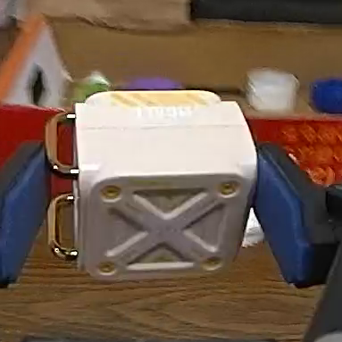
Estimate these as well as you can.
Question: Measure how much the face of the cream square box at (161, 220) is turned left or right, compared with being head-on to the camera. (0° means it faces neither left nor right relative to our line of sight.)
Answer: 8 deg right

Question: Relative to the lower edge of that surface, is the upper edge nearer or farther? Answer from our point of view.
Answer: nearer

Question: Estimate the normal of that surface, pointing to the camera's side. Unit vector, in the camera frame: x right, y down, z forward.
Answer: [0.11, 0.62, -0.78]

